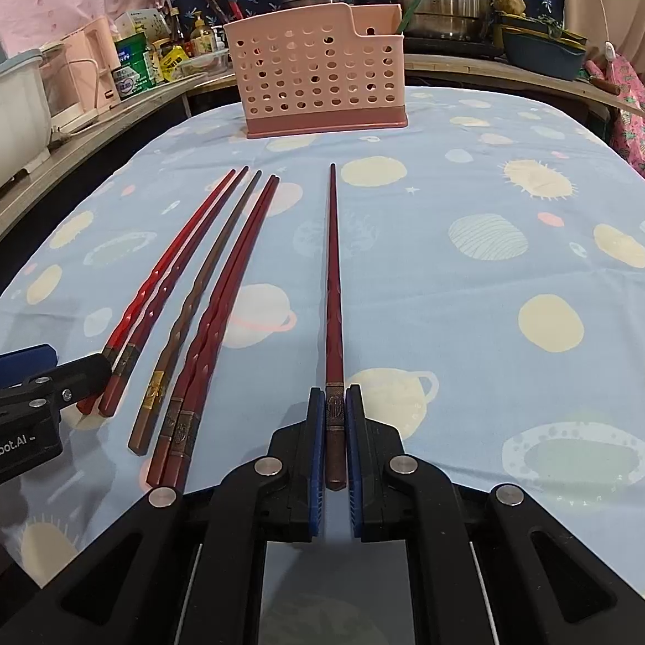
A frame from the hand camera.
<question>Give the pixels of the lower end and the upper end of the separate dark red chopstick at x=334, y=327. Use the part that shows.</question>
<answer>x=336, y=490 and x=331, y=164</answer>
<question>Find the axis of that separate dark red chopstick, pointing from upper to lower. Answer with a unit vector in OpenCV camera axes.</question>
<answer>x=-0.01, y=0.73, z=-0.68</answer>
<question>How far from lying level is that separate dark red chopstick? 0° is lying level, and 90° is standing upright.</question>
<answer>3 degrees.</answer>
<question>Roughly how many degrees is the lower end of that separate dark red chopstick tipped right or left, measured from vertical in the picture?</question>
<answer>1 degree right.</answer>
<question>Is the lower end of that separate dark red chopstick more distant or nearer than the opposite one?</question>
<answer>Nearer.</answer>
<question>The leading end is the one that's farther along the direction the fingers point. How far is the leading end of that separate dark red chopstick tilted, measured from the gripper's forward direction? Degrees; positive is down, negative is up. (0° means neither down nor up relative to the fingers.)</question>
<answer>-31</answer>
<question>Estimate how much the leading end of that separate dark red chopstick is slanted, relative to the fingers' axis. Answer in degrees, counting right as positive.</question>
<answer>-1</answer>
